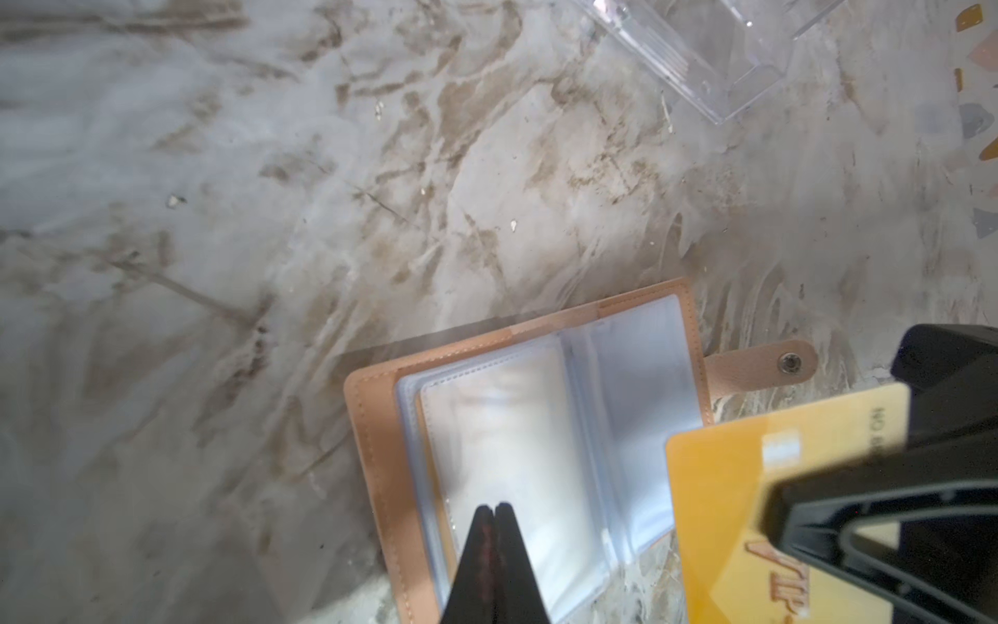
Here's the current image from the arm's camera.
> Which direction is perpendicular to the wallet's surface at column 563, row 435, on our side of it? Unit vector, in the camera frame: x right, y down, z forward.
x=0.47, y=-0.06, z=-0.88
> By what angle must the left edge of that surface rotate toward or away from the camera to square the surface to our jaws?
Turn it away from the camera by 27°
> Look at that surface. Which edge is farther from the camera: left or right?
Right
